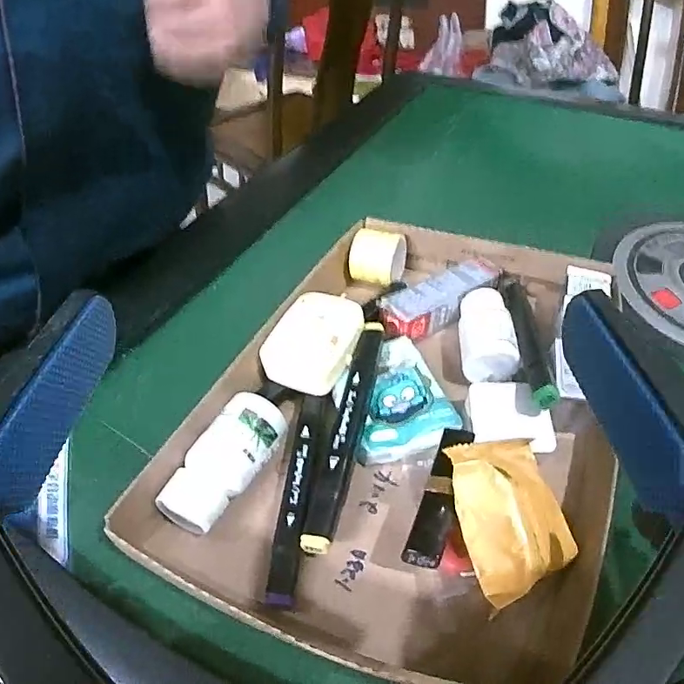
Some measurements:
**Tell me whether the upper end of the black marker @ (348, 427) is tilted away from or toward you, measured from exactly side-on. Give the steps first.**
Ends: upper (381, 296); lower (311, 554)
Axis, lower to upper (right, down, forward): (0.22, -0.73, 0.65)
Result: Away from me

